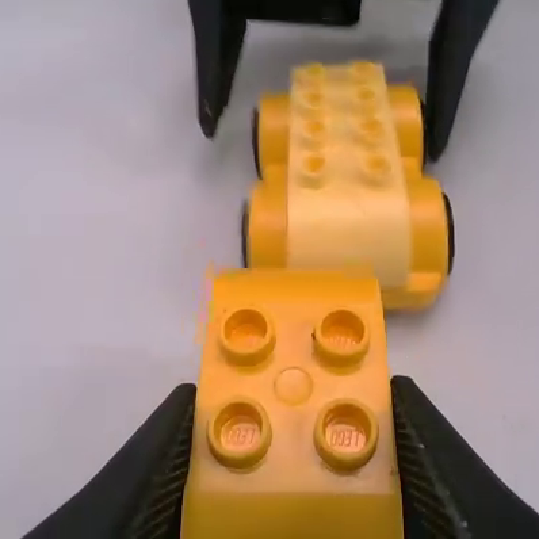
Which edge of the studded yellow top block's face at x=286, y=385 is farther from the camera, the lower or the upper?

upper

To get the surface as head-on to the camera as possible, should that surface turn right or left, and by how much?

0°

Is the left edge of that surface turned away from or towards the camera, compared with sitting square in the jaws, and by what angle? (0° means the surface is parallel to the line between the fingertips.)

0°

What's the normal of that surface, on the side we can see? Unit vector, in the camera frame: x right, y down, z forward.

(-0.03, -0.57, -0.82)

